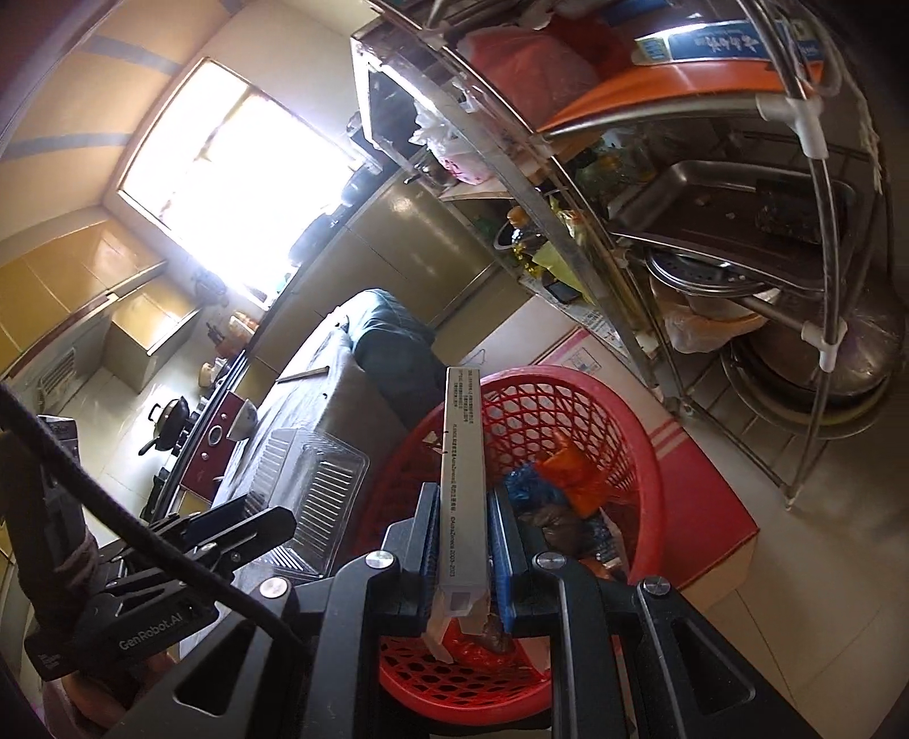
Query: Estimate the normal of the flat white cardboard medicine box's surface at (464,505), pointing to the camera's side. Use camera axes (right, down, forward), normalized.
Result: x=-0.05, y=-0.83, z=-0.56
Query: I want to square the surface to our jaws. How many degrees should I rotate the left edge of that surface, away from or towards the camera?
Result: Turn it 3 deg towards the camera.
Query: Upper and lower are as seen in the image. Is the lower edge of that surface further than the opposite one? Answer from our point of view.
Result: No.
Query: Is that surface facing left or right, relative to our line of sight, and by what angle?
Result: 2 deg left.
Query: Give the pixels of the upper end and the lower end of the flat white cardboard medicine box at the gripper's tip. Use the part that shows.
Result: (462,367) and (463,616)
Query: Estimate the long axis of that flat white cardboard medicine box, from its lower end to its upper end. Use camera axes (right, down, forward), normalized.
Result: x=0.02, y=-0.57, z=0.82
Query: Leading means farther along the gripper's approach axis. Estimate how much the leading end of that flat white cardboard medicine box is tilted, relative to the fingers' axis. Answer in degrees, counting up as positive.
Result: 25
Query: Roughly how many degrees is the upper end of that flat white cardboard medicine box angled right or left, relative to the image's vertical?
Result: 0 deg.
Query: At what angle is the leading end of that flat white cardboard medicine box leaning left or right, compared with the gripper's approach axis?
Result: 0 deg.
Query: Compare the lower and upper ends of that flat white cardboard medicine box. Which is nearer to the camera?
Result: The lower end.
